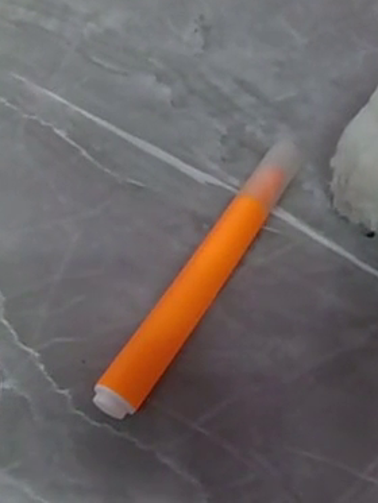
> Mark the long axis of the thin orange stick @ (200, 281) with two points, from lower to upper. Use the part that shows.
(104, 412) and (293, 144)
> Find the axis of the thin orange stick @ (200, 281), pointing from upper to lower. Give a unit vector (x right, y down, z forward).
x=-0.52, y=0.72, z=-0.46
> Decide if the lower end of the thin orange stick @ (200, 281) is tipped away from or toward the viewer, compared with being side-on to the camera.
toward the viewer
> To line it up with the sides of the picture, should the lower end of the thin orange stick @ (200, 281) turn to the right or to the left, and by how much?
turn it 35 degrees to the right
